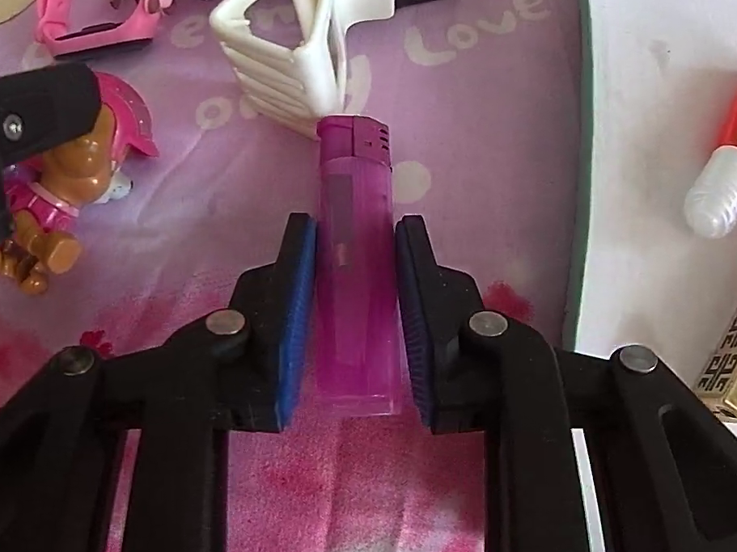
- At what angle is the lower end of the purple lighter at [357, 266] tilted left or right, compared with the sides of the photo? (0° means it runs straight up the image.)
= 0°
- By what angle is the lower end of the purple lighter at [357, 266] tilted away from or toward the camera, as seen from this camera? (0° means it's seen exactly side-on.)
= 16° toward
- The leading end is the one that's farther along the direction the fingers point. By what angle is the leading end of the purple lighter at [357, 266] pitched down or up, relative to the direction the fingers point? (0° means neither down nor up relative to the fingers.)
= 41° up
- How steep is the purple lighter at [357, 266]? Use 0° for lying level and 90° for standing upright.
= 4°
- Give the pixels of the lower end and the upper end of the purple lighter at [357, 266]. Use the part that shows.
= [358, 416] and [356, 115]
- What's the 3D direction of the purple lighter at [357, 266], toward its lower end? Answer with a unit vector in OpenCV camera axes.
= x=0.02, y=0.97, z=-0.23
